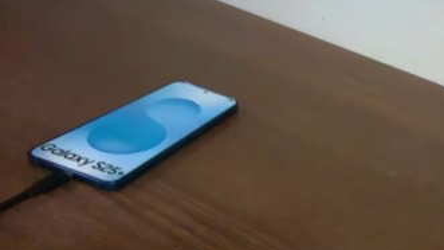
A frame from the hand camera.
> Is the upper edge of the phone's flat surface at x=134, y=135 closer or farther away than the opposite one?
Farther away.
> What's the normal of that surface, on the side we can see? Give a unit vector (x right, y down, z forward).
(0.02, -0.84, -0.54)
